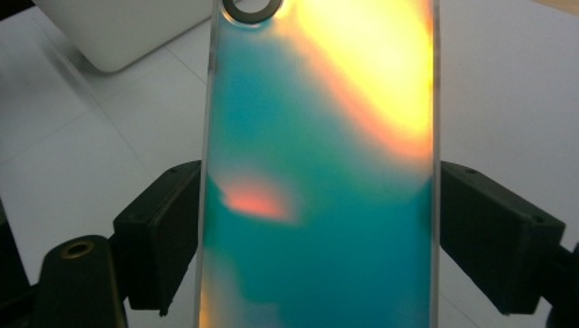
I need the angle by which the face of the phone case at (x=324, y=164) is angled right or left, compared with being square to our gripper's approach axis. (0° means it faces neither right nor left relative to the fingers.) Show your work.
Normal (right, down, forward): (-0.01, -0.08, -1.00)
Fingers: (-0.01, -0.31, 0.95)
Result: 1° left.
